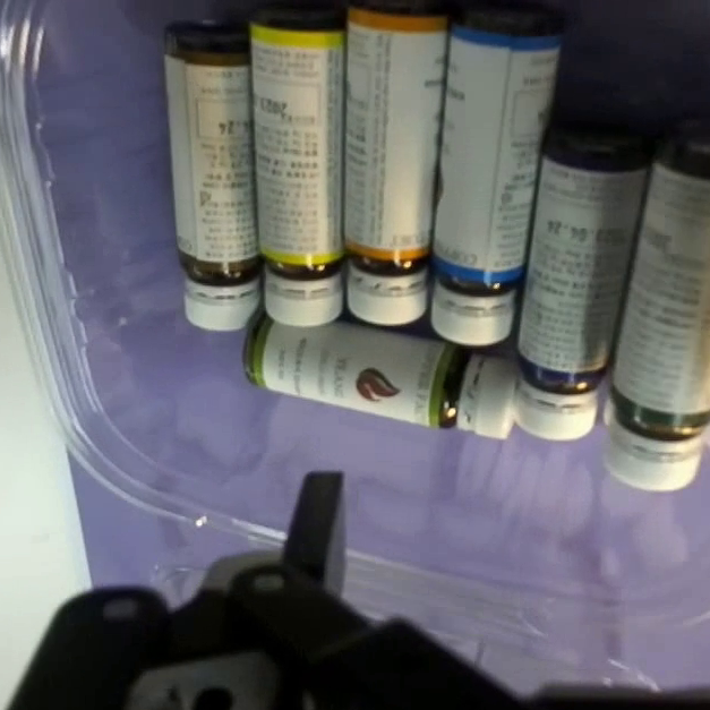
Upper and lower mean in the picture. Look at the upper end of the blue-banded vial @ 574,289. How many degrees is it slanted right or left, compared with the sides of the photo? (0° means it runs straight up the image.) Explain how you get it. Ends: upper 597,128; lower 553,439
Result: 8° right.
